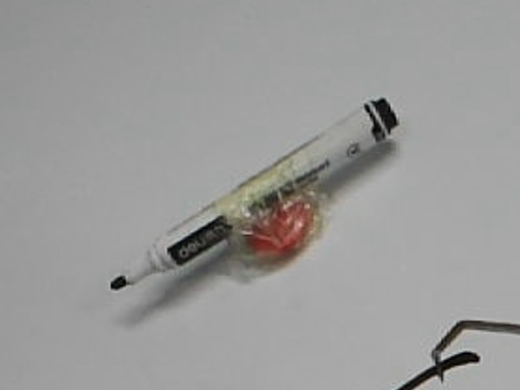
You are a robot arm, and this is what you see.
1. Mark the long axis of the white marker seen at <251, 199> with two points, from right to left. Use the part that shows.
<391, 109> and <111, 287>
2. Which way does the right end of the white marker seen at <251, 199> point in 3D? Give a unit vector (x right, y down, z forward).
(0.84, -0.53, -0.11)
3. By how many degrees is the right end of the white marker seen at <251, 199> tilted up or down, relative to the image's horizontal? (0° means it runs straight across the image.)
Up by 32 degrees.
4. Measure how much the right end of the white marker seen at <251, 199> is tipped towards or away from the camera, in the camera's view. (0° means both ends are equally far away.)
Towards by 7 degrees.
